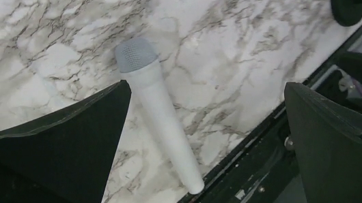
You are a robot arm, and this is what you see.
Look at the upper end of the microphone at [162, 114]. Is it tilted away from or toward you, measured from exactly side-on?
Toward me
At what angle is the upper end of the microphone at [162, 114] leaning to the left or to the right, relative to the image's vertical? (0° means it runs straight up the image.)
25 degrees to the left
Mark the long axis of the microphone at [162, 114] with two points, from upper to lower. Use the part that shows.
[127, 40] and [199, 192]
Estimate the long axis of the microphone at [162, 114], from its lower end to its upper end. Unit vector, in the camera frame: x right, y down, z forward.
[-0.36, -0.81, -0.46]
